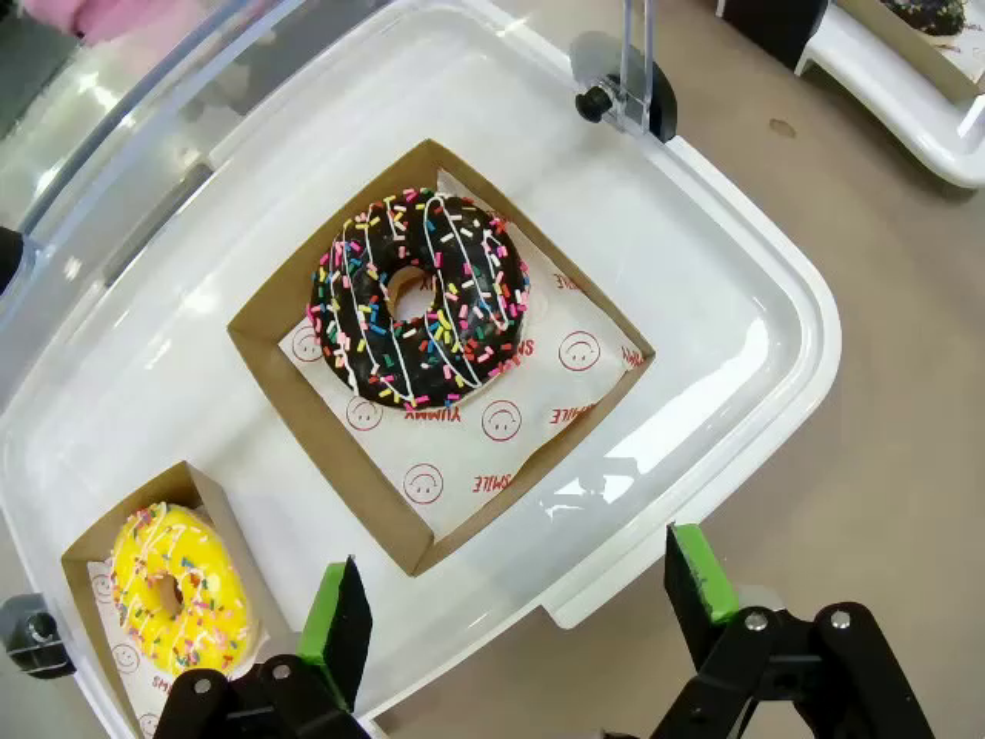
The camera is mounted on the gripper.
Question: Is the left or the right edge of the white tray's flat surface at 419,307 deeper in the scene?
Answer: Left.

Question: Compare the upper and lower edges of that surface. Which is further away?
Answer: Upper.

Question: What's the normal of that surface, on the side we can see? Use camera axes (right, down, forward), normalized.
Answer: x=-0.17, y=-0.16, z=-0.97

